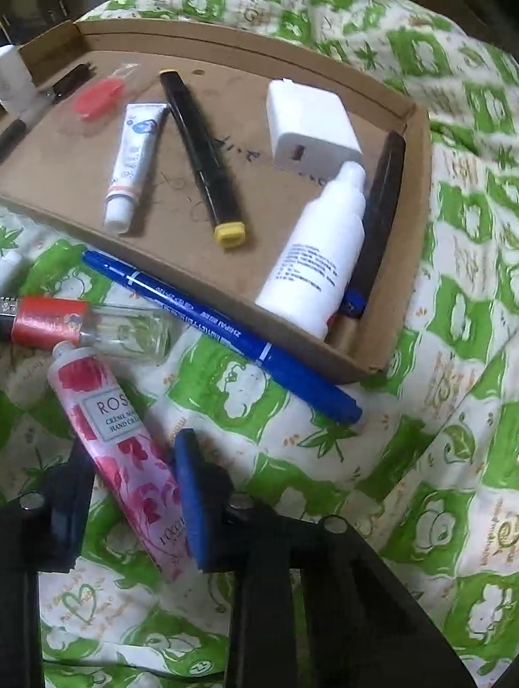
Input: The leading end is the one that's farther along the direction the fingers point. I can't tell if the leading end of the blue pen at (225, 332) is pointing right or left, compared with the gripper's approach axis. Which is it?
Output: left
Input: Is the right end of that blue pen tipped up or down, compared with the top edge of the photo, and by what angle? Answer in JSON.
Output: {"direction": "down", "degrees": 32}
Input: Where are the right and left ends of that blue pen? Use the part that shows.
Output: (357, 421) and (84, 252)
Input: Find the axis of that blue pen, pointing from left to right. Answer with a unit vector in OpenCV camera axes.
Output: [0.85, 0.53, 0.00]
